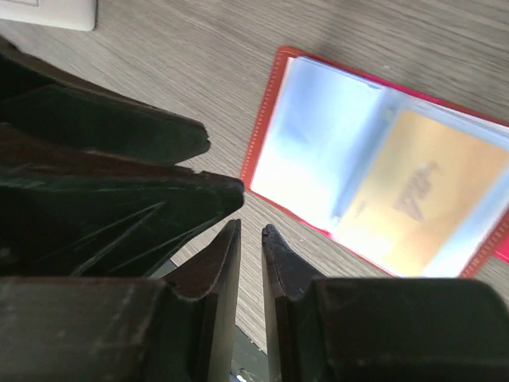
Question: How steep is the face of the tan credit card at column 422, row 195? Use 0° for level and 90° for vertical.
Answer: 2°

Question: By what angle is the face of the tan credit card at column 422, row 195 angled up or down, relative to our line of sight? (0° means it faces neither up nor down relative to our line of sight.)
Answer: Down by 15°

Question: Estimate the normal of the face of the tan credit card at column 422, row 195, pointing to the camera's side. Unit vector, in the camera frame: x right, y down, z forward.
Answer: (-0.56, 0.24, -0.79)

